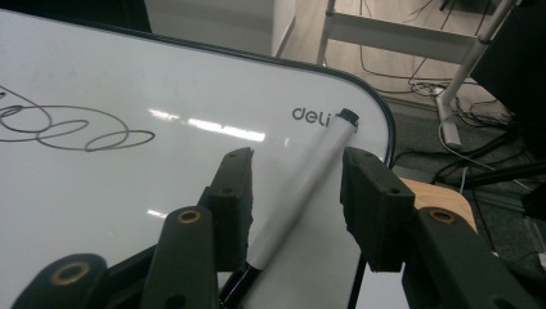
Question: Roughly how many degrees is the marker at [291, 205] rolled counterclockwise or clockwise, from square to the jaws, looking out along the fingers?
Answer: Clockwise by 34°

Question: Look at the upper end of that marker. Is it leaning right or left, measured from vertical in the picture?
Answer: Right

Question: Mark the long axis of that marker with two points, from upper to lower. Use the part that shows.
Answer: [350, 111] and [226, 308]

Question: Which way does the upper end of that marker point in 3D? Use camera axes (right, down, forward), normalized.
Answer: x=0.54, y=-0.84, z=0.07

